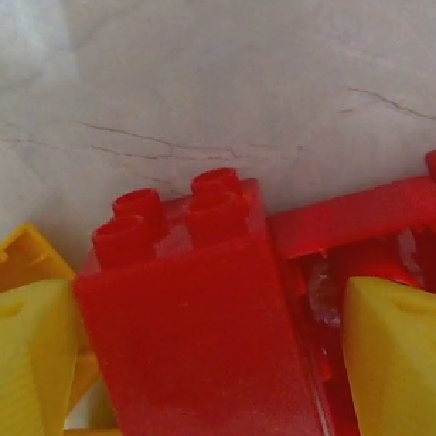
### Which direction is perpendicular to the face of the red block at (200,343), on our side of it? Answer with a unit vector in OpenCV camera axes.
(-0.03, 0.34, -0.94)

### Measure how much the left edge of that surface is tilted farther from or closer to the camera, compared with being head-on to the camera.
4° farther

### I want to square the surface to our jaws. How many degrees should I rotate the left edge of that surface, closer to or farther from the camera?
turn it 3° closer to the camera

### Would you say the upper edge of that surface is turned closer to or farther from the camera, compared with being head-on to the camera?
closer

